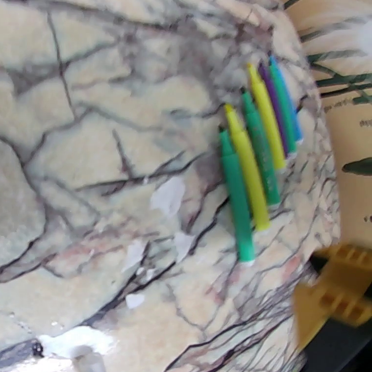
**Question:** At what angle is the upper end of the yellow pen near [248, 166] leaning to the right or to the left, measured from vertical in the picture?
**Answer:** left by 16°

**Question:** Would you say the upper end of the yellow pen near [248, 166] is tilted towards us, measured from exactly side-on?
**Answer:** yes

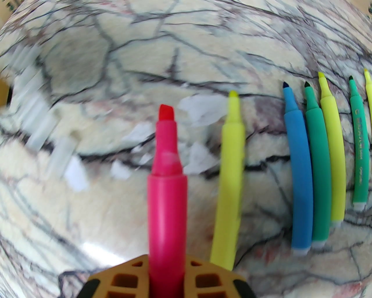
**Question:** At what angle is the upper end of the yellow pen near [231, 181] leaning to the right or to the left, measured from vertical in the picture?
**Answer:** right by 4°

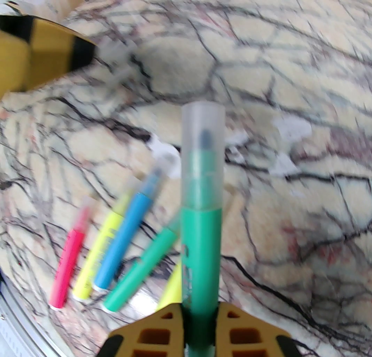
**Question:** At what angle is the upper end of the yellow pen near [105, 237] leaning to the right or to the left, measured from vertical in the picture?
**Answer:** right by 27°

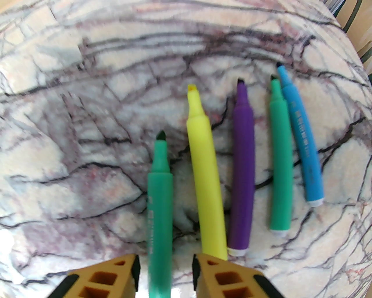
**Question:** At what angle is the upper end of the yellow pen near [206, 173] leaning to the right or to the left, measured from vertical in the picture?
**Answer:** left by 8°

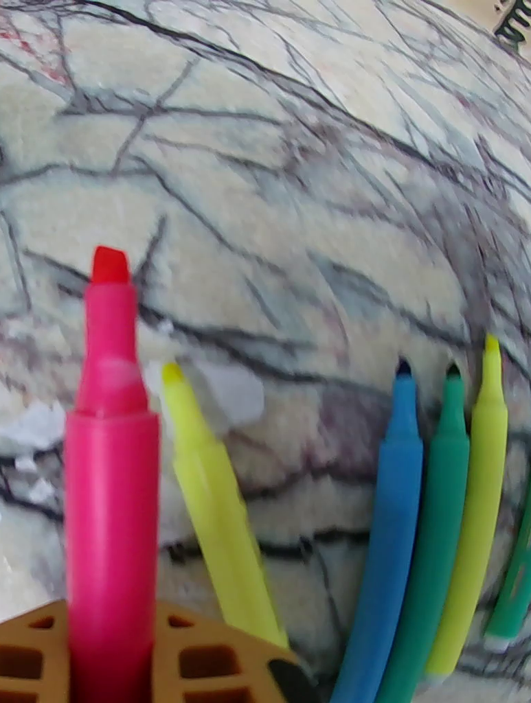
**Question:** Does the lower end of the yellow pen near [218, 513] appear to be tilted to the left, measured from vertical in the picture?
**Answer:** no

